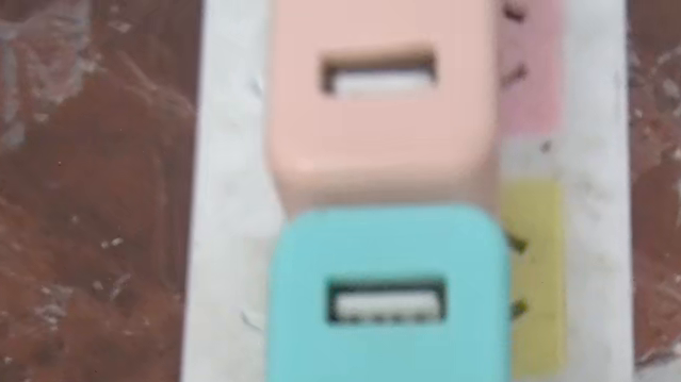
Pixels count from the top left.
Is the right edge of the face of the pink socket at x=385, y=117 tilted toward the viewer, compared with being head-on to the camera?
Yes.
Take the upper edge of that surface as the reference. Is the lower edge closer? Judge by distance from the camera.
Yes.
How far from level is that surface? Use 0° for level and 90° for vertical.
1 degree.
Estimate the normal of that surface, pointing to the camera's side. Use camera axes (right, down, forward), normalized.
(-0.18, -0.62, -0.76)
